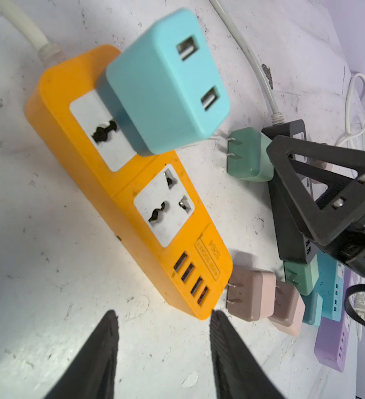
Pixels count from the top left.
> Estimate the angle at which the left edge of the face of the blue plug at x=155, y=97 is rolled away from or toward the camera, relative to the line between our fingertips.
away by 30 degrees
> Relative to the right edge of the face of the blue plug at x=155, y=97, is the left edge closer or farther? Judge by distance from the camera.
farther
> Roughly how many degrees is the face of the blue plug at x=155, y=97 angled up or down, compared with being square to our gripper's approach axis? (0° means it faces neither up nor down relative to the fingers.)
down by 23 degrees
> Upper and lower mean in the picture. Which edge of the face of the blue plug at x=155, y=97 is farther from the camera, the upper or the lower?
lower
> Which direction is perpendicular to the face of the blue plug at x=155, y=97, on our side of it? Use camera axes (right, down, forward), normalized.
(-0.46, 0.67, -0.58)
